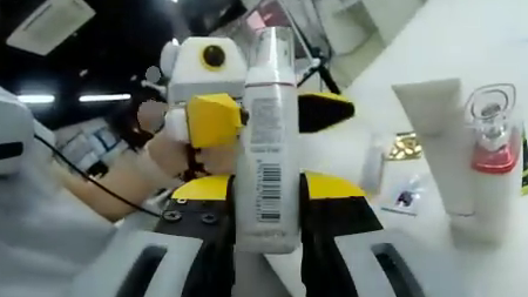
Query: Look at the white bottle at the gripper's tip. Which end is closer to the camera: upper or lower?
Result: The lower end
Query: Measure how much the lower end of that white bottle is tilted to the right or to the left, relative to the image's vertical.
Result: 2 degrees to the left
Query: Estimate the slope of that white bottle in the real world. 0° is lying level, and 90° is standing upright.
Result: 37 degrees
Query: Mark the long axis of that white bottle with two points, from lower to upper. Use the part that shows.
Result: (x=265, y=253) and (x=274, y=27)
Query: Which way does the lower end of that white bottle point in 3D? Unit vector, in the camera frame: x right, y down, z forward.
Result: [-0.05, 0.97, -0.25]
